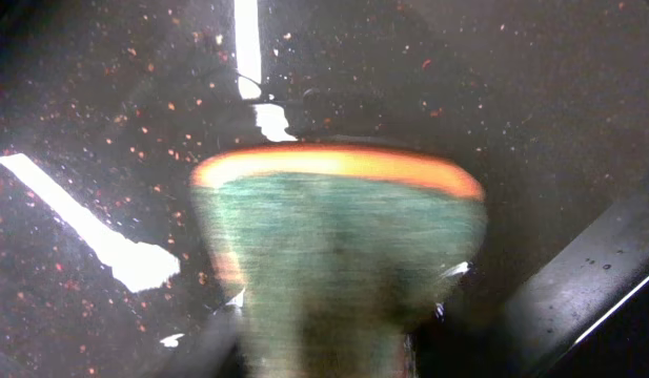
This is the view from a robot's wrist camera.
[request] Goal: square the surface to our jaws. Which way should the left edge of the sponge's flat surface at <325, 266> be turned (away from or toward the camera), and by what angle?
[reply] 0°.
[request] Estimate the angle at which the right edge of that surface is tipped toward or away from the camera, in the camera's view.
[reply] 2° toward the camera.
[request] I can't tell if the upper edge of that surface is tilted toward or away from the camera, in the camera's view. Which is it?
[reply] Toward the camera.
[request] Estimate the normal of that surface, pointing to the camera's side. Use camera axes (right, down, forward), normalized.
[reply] x=-0.04, y=0.07, z=-1.00
